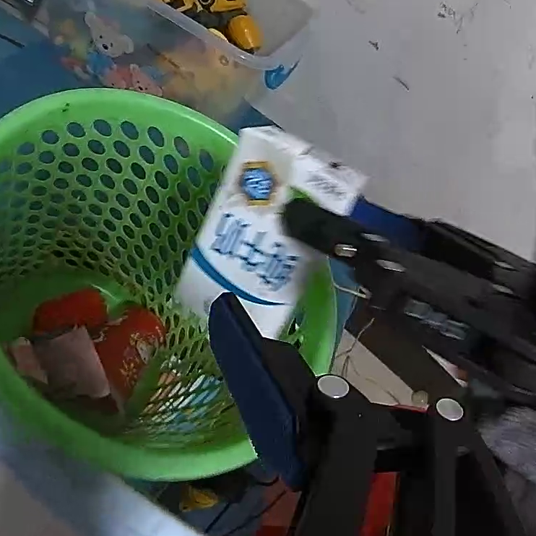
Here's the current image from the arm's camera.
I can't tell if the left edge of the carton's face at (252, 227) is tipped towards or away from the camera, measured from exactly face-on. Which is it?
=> Away from the camera
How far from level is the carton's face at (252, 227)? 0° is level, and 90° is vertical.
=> 70°
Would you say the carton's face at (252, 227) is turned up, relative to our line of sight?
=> No
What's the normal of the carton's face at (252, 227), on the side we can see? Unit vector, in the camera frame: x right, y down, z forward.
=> (-0.35, 0.31, -0.88)
